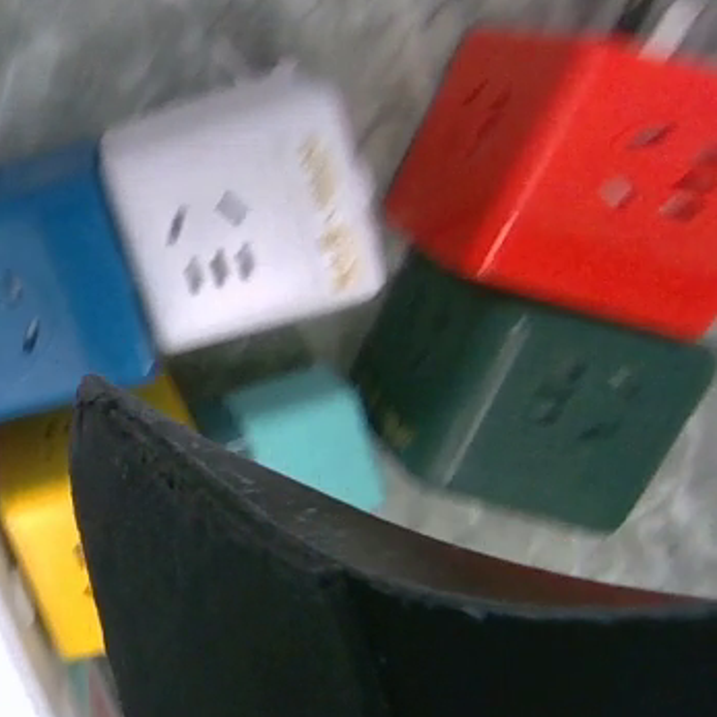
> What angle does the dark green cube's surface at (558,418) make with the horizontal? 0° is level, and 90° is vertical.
2 degrees.
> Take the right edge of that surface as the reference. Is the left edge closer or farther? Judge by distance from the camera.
Closer.
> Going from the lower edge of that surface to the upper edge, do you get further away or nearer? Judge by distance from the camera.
Nearer.
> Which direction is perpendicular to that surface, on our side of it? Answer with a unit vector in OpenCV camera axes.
x=0.35, y=0.38, z=-0.86
